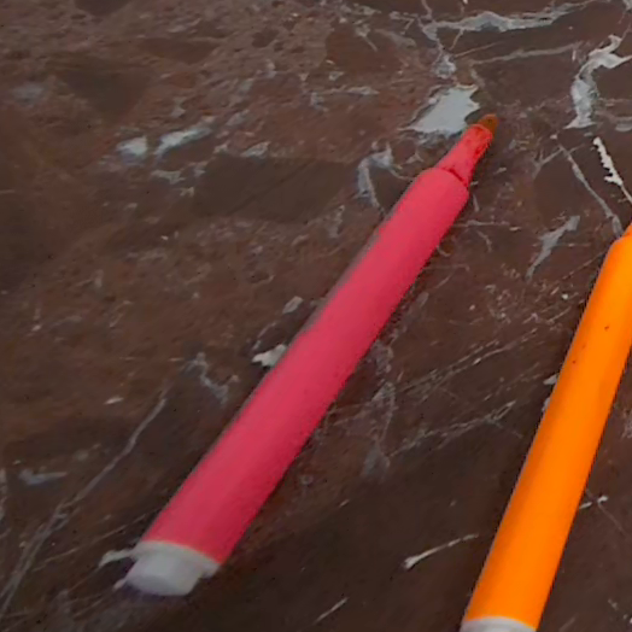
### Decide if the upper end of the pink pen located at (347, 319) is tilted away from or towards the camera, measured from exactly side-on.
Away from the camera

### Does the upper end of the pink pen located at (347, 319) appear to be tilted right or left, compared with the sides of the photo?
Right

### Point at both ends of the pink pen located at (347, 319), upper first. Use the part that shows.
(491, 117) and (151, 594)

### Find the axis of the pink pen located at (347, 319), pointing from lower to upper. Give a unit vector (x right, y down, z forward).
(0.47, -0.81, 0.36)

